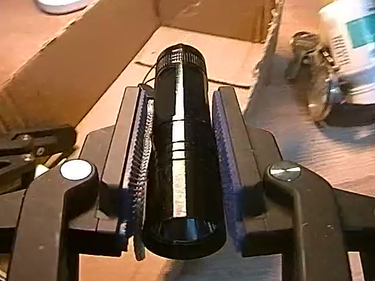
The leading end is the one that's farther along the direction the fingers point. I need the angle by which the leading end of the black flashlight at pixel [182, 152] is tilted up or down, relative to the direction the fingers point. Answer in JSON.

{"direction": "up", "degrees": 17}

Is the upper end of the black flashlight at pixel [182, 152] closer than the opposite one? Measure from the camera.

No.

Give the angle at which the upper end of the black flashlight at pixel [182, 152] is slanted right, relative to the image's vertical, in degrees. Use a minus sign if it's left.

-1

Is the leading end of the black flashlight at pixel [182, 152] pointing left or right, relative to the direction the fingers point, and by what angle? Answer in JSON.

{"direction": "left", "degrees": 1}

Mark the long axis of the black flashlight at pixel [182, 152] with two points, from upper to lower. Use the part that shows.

[180, 44] and [185, 259]

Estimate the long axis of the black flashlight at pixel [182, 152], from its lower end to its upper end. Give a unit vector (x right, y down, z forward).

(-0.03, -0.80, 0.60)

